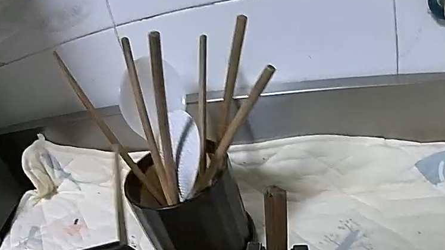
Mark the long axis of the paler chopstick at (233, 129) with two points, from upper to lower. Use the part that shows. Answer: (271, 65) and (197, 195)
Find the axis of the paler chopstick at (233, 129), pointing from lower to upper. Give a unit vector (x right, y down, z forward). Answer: (0.40, -0.74, -0.55)
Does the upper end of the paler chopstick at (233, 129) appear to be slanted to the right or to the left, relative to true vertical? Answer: right
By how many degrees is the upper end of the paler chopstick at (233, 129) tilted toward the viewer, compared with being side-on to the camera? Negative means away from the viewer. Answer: 35
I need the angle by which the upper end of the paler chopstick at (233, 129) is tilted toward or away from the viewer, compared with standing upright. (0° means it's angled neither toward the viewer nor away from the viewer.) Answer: 14 degrees toward
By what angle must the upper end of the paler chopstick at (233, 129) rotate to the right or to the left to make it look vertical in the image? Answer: turn it 30 degrees left
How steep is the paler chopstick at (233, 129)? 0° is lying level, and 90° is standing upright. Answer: 52 degrees
